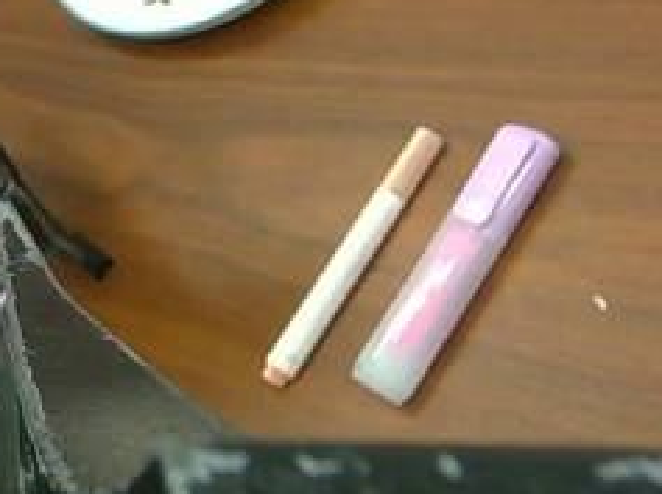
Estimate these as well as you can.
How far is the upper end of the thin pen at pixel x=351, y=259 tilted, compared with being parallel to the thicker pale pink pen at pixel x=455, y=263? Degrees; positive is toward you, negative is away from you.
-2
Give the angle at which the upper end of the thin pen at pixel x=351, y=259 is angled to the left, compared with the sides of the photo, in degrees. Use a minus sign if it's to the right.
-33
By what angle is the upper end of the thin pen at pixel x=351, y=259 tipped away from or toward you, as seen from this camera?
4° away from me
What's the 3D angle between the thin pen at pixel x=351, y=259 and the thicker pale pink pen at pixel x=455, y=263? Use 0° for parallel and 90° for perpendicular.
2°
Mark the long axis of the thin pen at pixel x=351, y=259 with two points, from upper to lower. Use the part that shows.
x=432, y=133 and x=271, y=383
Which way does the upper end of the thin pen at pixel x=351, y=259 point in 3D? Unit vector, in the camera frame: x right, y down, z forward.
[0.53, -0.85, 0.07]
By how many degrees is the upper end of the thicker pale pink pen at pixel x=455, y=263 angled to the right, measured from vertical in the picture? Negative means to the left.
32
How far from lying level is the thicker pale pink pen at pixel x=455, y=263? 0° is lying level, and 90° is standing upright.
3°
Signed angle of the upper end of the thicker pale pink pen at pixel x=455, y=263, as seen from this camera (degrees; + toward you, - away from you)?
-4
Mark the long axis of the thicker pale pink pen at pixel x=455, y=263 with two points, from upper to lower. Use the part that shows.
x=537, y=129 and x=374, y=393
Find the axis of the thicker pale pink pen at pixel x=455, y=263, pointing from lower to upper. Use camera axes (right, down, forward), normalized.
[0.51, -0.86, 0.04]
